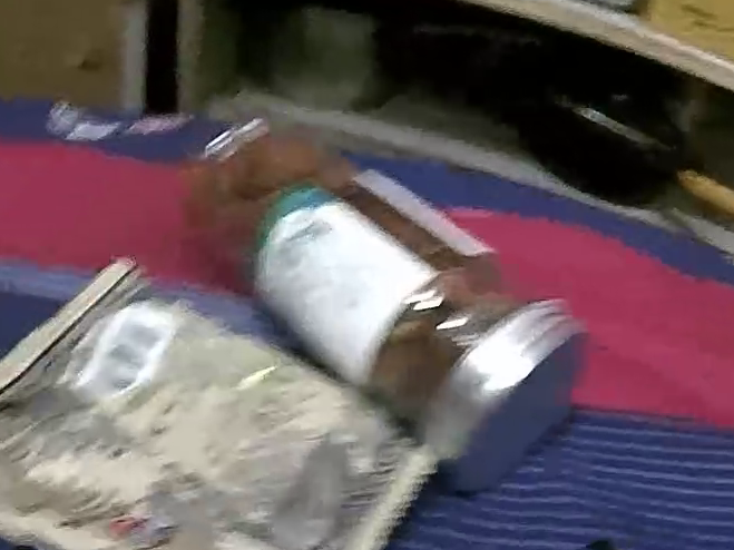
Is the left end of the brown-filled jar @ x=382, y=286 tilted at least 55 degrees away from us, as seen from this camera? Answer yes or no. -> no
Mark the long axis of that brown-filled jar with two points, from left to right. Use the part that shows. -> x=212, y=141 and x=547, y=436
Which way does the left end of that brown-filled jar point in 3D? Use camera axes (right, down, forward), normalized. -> [-0.62, -0.55, 0.57]
